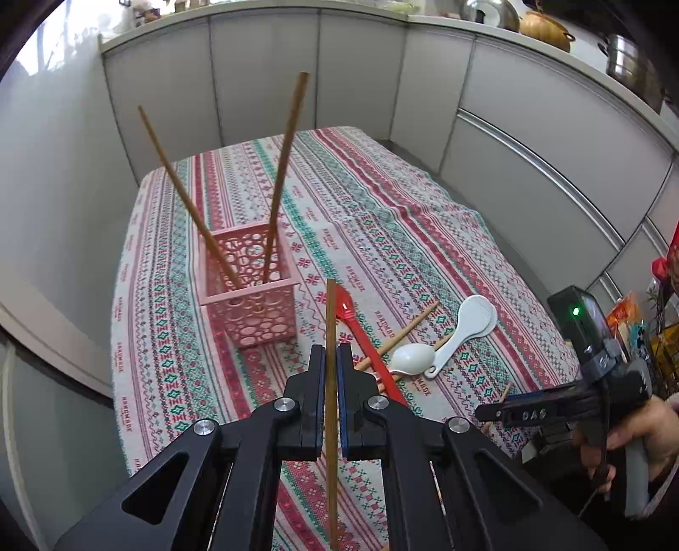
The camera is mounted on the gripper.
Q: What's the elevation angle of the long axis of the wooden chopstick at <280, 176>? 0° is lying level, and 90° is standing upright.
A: 68 deg
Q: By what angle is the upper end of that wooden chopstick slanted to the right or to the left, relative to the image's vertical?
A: right by 11 deg
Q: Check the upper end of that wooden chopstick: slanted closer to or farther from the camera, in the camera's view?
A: closer
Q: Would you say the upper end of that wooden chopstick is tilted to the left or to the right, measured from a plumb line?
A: right
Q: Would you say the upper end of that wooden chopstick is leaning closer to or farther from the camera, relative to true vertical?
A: farther
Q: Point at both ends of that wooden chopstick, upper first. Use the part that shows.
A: <305, 72> and <264, 283>
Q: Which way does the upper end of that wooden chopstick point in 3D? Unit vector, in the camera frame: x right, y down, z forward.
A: [0.25, -0.83, -0.50]
